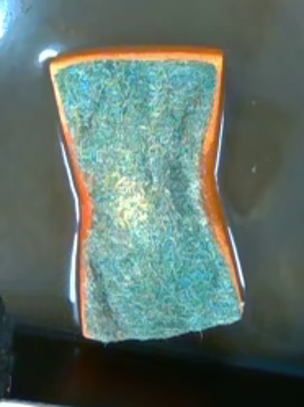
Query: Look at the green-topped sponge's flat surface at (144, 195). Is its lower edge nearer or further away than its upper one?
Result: Further away.
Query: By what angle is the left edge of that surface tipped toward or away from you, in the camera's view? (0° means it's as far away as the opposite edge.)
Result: Away from me by 2°.
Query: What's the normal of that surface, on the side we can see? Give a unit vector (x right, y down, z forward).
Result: (-0.03, 0.32, -0.95)
